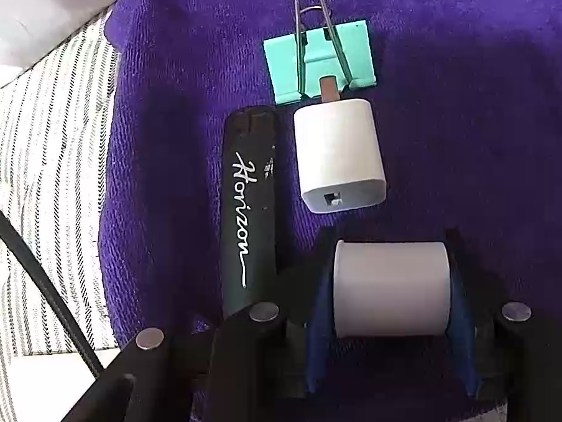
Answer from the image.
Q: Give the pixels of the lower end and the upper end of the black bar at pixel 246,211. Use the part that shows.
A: 248,317 and 252,104
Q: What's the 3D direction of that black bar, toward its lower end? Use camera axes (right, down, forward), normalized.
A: x=0.00, y=0.97, z=-0.26
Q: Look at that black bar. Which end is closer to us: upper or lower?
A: the lower end
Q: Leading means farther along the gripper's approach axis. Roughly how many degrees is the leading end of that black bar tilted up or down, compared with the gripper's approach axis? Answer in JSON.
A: {"direction": "up", "degrees": 50}
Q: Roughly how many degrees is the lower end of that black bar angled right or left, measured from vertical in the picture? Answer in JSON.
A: {"direction": "left", "degrees": 1}
